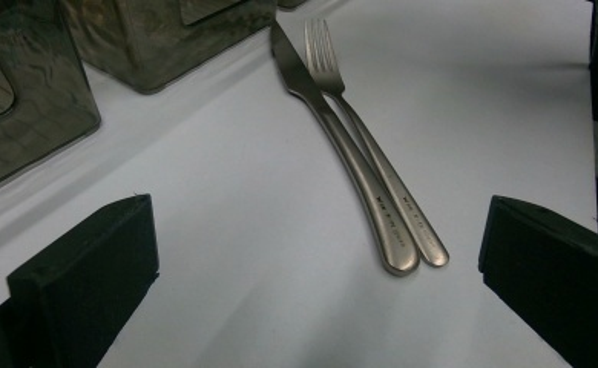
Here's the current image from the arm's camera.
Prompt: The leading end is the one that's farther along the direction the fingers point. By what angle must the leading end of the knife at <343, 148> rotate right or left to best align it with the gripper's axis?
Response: Turn it 23 degrees right.

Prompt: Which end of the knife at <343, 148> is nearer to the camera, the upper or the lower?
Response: The lower end.

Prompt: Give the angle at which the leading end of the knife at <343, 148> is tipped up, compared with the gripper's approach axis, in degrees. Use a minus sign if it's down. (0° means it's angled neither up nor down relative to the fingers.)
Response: 34

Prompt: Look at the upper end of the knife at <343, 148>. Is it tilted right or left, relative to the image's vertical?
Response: Left.

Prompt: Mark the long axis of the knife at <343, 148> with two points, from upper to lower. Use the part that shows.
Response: <268, 27> and <418, 268>

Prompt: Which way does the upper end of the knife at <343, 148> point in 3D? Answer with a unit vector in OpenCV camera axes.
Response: [-0.34, -0.74, 0.57]

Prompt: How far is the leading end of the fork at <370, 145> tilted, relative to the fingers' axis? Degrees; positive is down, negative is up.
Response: -34

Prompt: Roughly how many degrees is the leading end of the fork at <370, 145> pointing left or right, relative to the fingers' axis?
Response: 19 degrees left.

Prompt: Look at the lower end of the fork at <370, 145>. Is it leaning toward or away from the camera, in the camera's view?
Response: Toward the camera.

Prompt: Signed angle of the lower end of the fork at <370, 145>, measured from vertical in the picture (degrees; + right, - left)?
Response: 31

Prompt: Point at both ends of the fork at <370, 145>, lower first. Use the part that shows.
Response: <442, 265> and <298, 28>

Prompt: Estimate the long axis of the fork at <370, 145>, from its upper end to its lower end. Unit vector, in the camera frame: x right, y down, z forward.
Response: [0.29, 0.76, -0.59]

